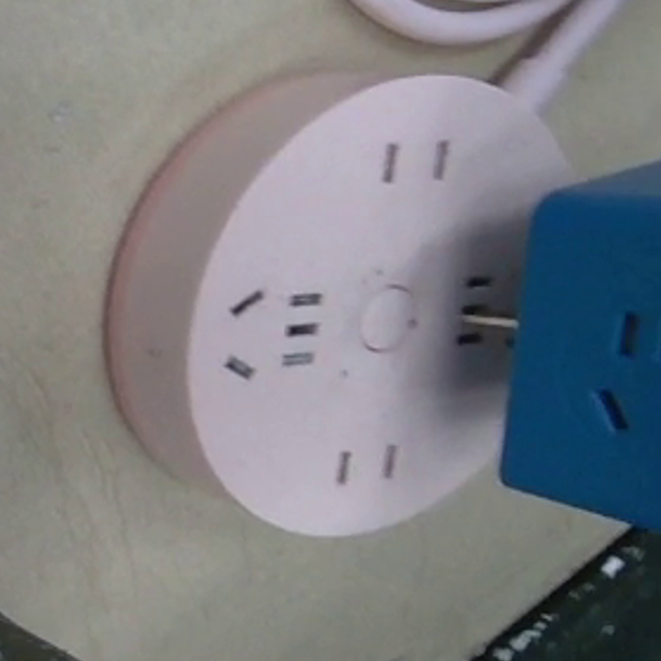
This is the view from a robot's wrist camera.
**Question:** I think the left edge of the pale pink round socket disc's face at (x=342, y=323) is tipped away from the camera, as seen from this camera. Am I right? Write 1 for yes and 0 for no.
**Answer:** 0

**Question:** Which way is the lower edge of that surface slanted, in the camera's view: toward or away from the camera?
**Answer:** Away.

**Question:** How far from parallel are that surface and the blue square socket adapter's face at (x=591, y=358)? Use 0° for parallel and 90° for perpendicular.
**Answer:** 83°.

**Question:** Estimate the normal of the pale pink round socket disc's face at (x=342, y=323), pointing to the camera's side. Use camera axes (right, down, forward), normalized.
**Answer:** x=0.69, y=0.22, z=-0.69

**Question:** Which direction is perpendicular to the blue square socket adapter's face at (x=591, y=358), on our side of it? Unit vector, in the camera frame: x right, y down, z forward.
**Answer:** x=-0.63, y=0.14, z=-0.76

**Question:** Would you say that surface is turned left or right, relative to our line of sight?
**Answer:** Left.

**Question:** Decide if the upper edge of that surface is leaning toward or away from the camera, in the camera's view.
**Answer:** Toward.

